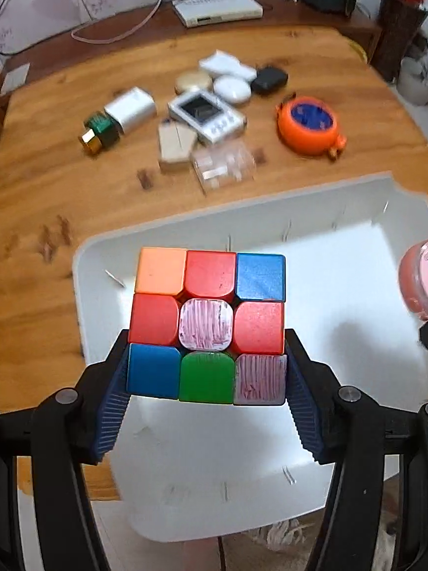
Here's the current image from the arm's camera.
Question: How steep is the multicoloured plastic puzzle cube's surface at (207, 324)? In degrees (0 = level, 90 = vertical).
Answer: 2 degrees.

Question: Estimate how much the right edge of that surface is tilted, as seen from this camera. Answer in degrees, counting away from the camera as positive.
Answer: -2

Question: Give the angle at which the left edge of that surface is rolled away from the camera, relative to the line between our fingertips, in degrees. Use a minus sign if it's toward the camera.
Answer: 3

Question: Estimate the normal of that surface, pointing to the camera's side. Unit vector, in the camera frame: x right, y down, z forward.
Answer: x=-0.01, y=-0.20, z=-0.98

